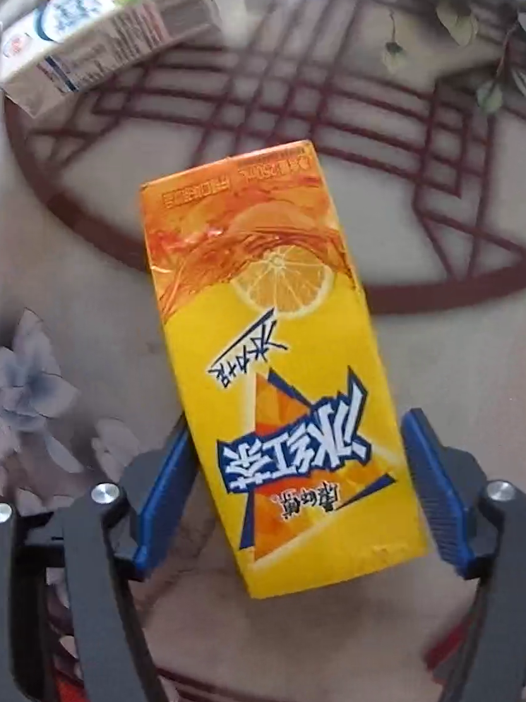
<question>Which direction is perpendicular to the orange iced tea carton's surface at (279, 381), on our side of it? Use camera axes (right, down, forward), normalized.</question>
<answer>x=-0.07, y=-0.04, z=-1.00</answer>
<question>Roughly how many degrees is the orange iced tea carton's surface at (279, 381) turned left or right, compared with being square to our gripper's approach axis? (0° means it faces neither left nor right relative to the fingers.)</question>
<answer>2° right</answer>
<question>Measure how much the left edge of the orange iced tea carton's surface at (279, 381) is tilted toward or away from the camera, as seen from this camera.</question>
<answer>2° away from the camera</answer>
